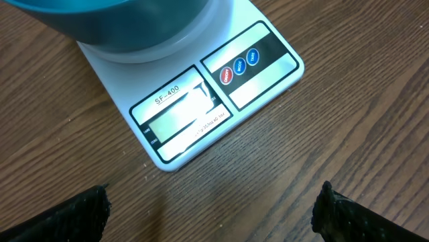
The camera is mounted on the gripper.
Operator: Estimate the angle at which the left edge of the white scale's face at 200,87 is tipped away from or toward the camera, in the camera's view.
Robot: 4° away
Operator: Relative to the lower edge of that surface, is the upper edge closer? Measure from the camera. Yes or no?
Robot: no
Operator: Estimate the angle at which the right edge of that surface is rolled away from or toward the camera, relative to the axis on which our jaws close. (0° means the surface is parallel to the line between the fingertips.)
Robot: 0°
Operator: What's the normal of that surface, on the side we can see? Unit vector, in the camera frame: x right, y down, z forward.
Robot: x=-0.01, y=-0.19, z=-0.98
